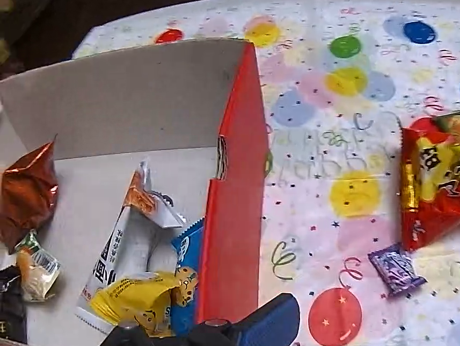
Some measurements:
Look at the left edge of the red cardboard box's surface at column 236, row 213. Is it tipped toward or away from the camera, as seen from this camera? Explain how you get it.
Normal (right, down, forward): x=0.96, y=-0.04, z=-0.27
Result: Toward the camera.
